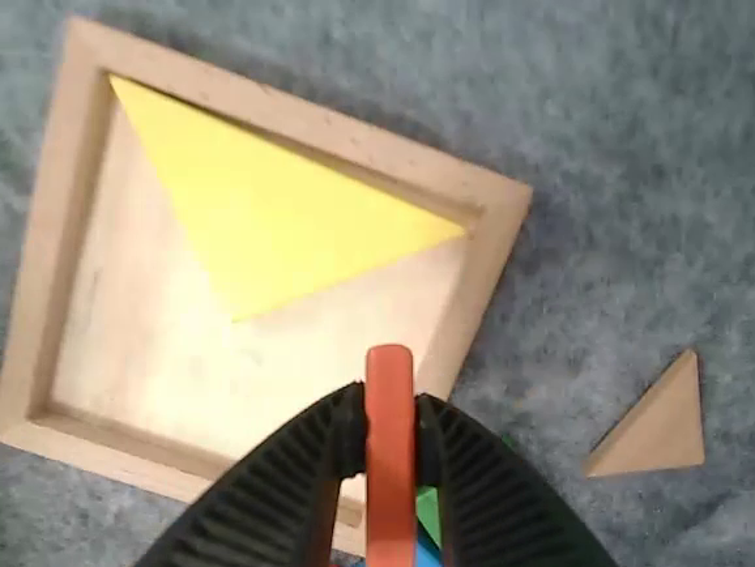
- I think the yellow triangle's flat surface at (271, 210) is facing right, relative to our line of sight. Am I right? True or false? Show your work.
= Normal (right, down, forward): [-0.13, 0.20, -0.97]
Result: False.
